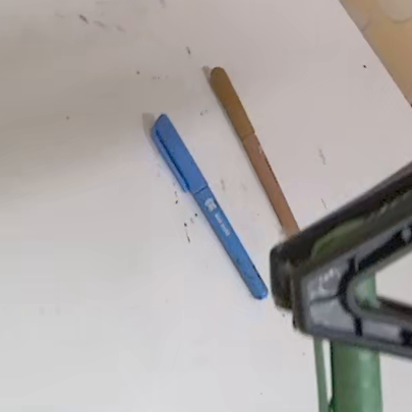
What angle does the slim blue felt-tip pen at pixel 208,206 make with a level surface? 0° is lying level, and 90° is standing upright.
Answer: 1°
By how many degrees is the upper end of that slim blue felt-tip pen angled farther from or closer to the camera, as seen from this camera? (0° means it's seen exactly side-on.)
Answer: Farther by 3°
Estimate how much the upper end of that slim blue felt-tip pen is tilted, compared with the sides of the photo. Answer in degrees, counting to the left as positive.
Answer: 32
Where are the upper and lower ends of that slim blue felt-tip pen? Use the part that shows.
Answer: 153,117 and 265,298
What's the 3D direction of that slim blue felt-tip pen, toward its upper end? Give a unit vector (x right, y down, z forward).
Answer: (-0.55, -0.83, 0.06)
